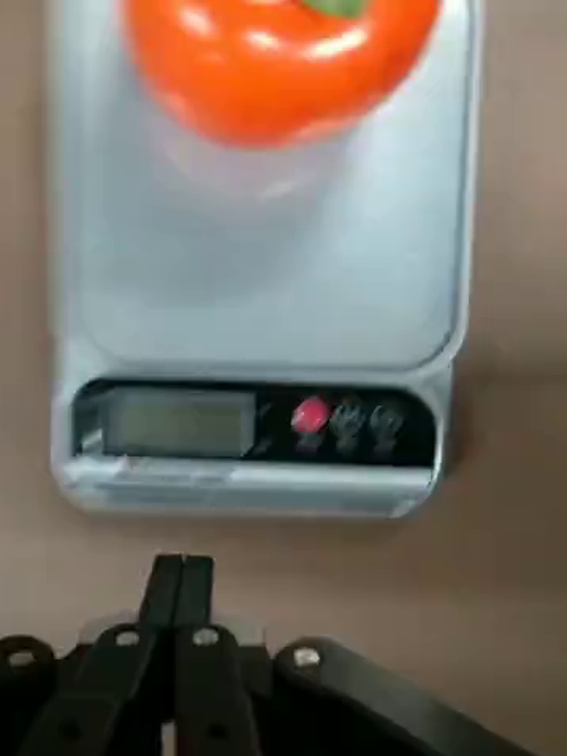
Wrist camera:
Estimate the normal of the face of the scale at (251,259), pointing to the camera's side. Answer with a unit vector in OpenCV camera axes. x=0.13, y=0.09, z=-0.99
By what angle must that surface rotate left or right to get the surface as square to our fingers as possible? turn it left by 3 degrees
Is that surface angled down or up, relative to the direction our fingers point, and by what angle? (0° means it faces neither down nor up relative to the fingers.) up by 1 degree
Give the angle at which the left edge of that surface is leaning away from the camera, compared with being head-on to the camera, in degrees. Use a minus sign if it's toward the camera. -5
